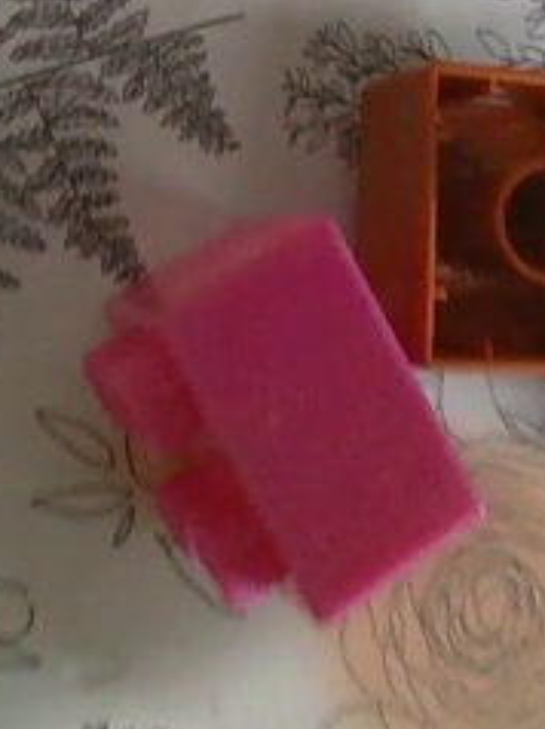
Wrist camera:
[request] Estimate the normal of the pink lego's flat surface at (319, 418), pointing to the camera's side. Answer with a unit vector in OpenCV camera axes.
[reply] [0.28, 0.10, -0.95]
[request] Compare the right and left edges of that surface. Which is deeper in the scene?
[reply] Right
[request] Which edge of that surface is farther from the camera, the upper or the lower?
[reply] Lower
